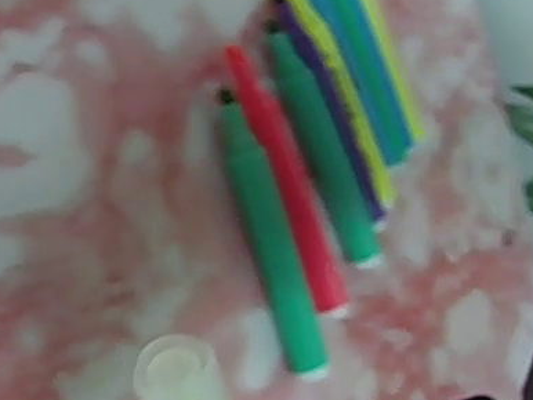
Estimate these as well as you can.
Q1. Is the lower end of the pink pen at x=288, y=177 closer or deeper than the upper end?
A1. Deeper.

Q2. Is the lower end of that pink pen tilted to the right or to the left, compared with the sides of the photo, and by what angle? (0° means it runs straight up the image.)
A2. 21 degrees right.

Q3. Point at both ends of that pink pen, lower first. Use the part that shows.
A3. x=338, y=311 and x=234, y=43

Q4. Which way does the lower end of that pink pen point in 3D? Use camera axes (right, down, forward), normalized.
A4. [0.37, 0.91, 0.20]

